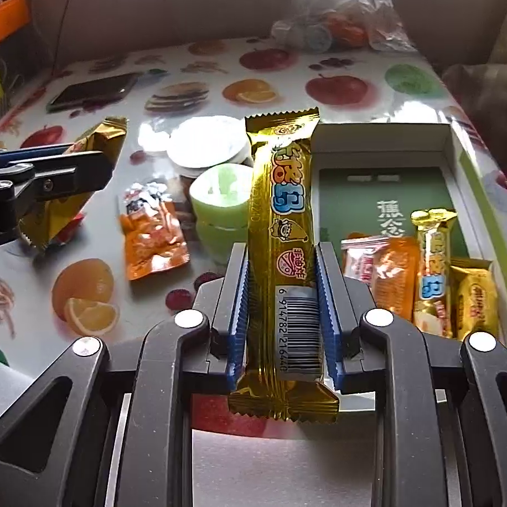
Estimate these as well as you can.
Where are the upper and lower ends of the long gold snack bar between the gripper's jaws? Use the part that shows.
(279, 109) and (284, 423)
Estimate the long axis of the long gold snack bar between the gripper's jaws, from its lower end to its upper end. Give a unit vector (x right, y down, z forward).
[0.03, -0.92, 0.39]
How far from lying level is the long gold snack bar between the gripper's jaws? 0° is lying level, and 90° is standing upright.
11 degrees
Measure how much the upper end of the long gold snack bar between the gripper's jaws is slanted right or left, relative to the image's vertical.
1 degree left
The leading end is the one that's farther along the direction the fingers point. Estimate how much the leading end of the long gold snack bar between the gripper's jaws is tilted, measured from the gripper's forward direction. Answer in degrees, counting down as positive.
-37
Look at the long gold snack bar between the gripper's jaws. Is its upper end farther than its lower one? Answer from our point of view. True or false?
true
